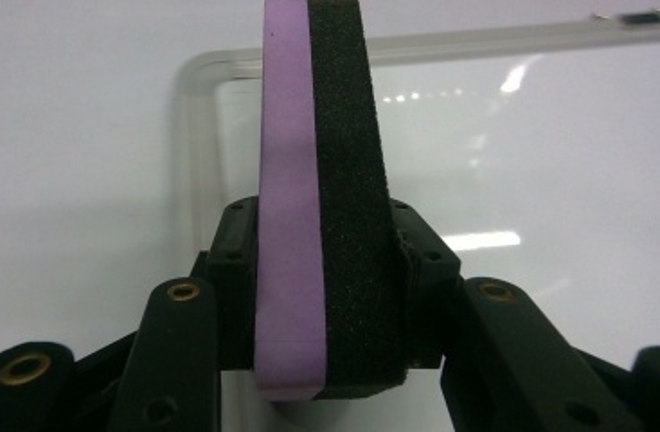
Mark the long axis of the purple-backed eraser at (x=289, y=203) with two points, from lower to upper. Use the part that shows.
(x=291, y=400) and (x=286, y=0)
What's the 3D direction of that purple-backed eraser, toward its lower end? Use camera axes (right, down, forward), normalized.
[0.05, 0.92, -0.39]
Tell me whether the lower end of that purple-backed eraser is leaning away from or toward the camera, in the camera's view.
Toward.
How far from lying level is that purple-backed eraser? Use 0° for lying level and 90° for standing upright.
4°.
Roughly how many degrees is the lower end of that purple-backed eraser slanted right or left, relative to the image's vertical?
Right by 1°.
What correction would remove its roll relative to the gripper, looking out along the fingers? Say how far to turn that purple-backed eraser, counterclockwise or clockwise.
0°.
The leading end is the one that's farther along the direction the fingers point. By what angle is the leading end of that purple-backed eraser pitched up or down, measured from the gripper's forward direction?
Up by 49°.
